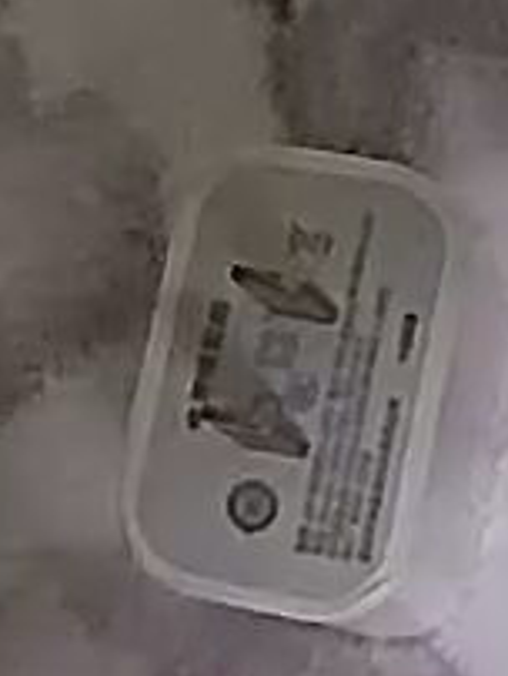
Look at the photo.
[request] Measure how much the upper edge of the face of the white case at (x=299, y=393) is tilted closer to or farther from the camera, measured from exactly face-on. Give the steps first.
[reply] Normal (right, down, forward): [-0.22, -0.17, -0.96]
Result: Farther by 8°.
